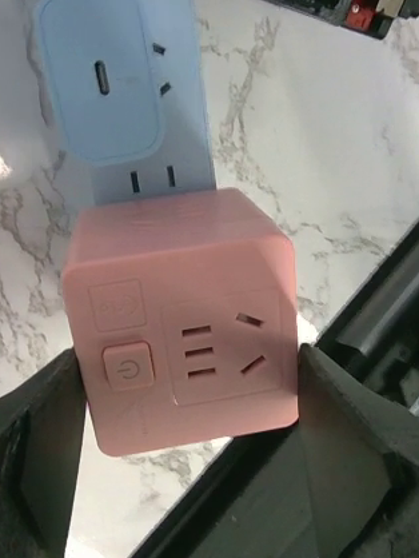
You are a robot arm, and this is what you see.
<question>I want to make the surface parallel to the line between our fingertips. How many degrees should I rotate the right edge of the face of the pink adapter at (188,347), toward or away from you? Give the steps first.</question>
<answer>Normal (right, down, forward): [0.16, 0.26, -0.95]
Line between the fingertips: [1.00, -0.01, 0.02]
Result: turn it toward me by 8 deg</answer>
